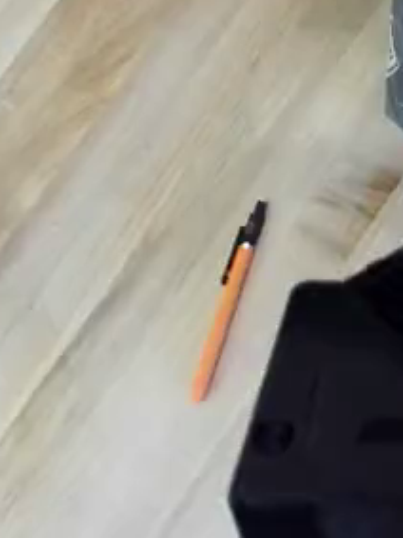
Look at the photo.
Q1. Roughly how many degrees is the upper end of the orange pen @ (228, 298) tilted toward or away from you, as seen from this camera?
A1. 6 deg toward me

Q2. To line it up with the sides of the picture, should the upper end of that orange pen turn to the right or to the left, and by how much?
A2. turn it 17 deg to the left

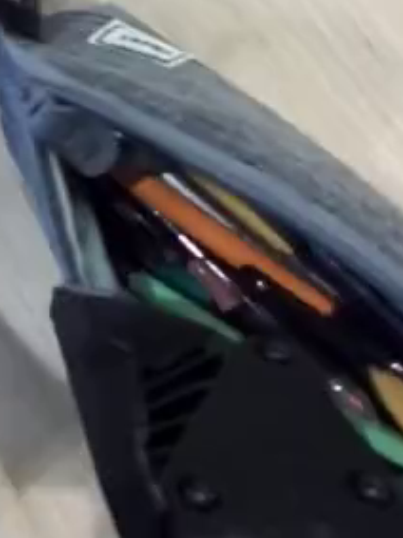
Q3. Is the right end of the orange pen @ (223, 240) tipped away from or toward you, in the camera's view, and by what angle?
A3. 7 deg toward me

